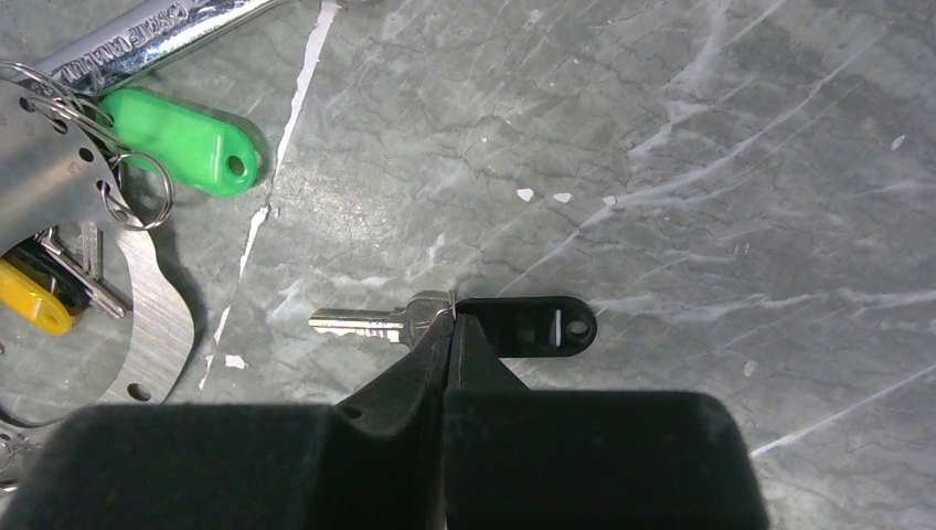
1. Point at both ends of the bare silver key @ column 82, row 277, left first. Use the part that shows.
column 38, row 234 and column 122, row 317
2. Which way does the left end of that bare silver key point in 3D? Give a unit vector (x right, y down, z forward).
(-0.59, -0.77, -0.24)
